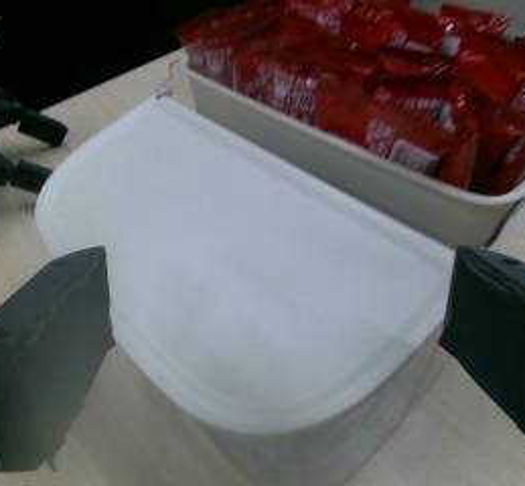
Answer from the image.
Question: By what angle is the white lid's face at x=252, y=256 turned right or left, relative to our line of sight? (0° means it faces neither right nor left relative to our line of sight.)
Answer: Left by 10°.

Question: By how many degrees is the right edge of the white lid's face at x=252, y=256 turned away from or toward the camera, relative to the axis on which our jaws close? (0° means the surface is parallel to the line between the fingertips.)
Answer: Toward the camera by 11°.

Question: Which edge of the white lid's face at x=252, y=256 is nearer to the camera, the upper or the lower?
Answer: The lower edge.

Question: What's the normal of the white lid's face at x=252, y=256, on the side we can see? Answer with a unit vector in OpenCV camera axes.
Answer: [-0.13, -0.59, -0.80]

